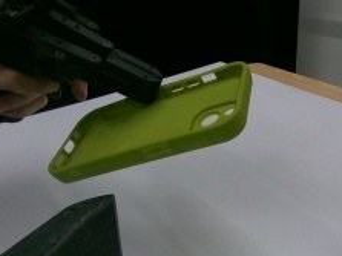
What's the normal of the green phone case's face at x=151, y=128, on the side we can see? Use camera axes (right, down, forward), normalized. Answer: (-0.47, -0.75, -0.46)
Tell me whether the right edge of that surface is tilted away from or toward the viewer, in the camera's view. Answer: toward the viewer
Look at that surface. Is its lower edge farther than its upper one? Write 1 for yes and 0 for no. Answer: 0
